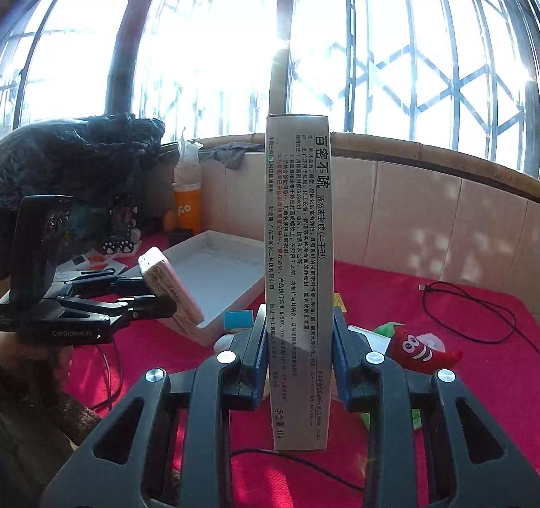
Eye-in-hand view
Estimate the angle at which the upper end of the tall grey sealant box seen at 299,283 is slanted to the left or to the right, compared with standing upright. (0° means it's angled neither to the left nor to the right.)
left by 4 degrees
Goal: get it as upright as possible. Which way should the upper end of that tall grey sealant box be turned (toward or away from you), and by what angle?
turn it toward me by 23 degrees
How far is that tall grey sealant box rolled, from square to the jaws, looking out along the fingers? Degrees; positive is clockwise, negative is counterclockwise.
-1
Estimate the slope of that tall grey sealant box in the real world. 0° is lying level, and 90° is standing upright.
67 degrees
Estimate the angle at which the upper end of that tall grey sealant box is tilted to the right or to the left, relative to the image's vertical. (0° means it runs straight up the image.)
0 degrees
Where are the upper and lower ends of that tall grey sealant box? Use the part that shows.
298,113 and 300,451
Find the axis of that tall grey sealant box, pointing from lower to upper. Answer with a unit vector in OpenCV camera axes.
[-0.01, -1.00, -0.02]
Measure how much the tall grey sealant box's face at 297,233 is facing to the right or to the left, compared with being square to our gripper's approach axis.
right by 1 degree
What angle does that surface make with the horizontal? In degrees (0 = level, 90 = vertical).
68 degrees
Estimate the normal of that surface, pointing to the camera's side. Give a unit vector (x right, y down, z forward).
[-0.10, 0.04, -0.99]
